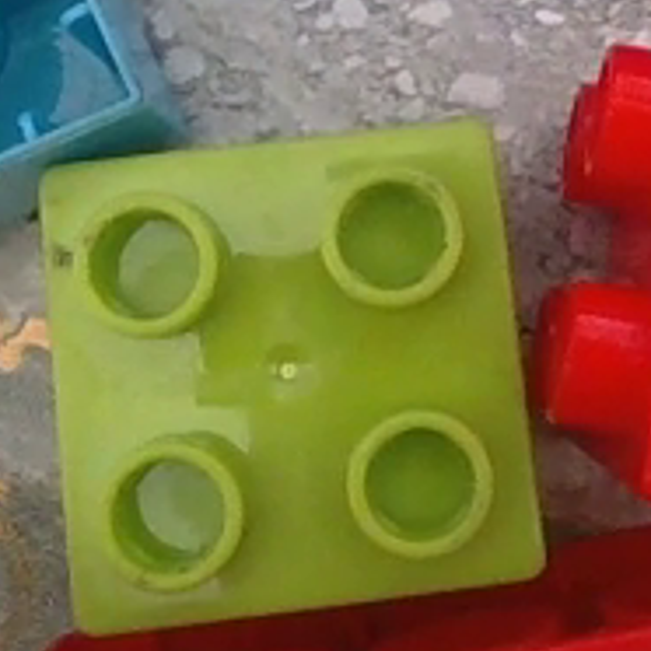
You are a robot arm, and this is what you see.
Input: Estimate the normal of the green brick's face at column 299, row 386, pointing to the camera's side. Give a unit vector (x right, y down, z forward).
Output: (-0.09, 0.00, -1.00)
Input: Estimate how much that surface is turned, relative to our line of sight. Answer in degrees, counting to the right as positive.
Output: -6
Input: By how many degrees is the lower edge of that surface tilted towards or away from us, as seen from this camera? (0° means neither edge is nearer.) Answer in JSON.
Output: {"direction": "away", "degrees": 2}
